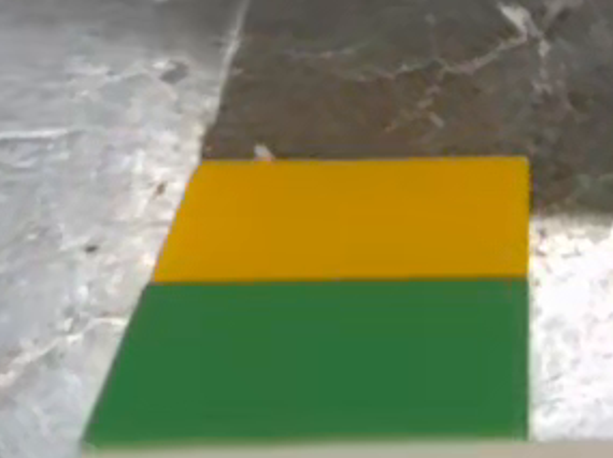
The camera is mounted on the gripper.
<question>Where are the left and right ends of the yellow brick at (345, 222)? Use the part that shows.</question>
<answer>(154, 230) and (530, 215)</answer>
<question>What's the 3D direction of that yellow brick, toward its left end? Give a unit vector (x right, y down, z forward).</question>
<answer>[-1.00, 0.02, 0.01]</answer>
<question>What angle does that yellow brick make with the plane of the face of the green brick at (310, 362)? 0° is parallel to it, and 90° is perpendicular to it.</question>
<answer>1°</answer>
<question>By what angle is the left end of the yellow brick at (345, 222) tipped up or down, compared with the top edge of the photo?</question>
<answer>down by 2°</answer>
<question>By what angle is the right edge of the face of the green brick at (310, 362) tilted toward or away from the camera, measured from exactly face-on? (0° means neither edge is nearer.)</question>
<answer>toward the camera by 1°</answer>
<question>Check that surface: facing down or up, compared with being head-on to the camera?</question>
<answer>up</answer>
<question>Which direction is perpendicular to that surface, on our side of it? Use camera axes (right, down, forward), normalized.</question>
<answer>[-0.01, -0.84, -0.54]</answer>
